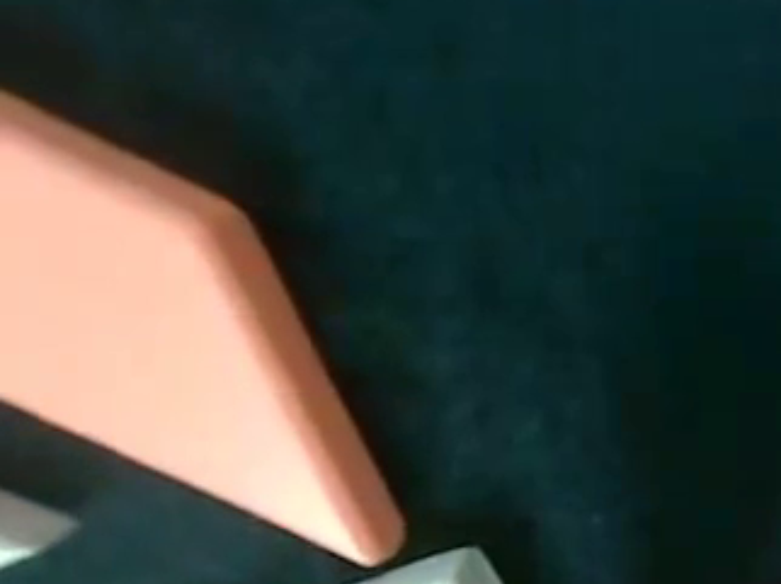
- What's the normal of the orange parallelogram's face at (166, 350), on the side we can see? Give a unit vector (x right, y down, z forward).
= x=-0.35, y=0.27, z=-0.90
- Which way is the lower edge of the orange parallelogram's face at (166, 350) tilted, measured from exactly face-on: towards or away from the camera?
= away from the camera
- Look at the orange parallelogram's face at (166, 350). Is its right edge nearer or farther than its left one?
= nearer
